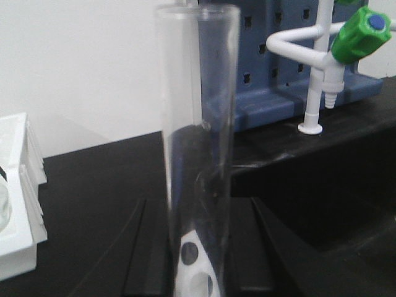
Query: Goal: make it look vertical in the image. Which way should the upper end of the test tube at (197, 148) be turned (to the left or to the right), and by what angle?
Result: turn it 1 deg right
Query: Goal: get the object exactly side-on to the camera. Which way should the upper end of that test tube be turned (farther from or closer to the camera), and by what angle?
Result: turn it 17 deg farther from the camera
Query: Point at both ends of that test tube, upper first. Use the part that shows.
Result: (194, 4) and (201, 296)
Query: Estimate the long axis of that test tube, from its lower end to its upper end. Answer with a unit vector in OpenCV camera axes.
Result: [-0.02, -0.97, -0.24]
